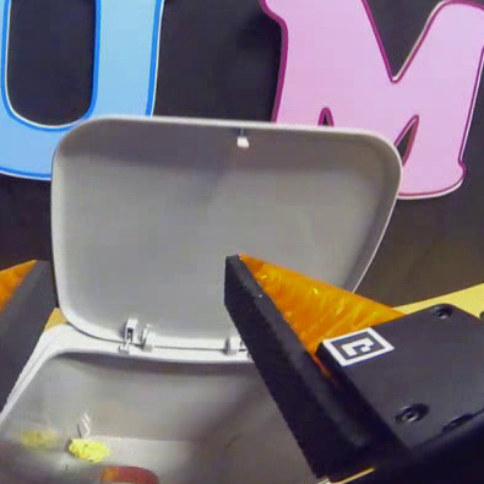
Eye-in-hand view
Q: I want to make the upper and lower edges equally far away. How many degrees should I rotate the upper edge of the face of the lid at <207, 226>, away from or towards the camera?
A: turn it 36° away from the camera
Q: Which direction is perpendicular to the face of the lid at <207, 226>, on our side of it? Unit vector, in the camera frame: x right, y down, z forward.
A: [0.15, 0.62, -0.77]
